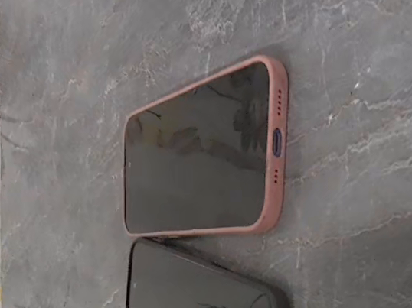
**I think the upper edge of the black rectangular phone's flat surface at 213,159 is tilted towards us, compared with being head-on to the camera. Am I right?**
No

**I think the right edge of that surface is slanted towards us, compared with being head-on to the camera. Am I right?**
Yes

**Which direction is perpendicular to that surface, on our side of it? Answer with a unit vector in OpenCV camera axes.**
[-0.82, -0.13, -0.55]

